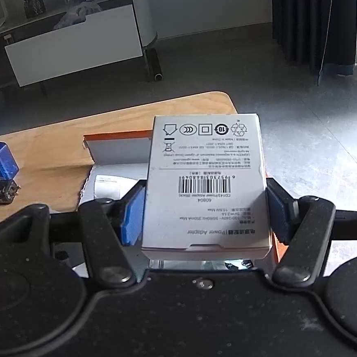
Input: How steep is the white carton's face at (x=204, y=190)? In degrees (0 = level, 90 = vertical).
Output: 18°.
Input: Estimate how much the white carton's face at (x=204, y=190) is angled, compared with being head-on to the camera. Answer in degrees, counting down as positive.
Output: -23
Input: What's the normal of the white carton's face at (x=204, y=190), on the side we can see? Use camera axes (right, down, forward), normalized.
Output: x=-0.12, y=-0.43, z=-0.89
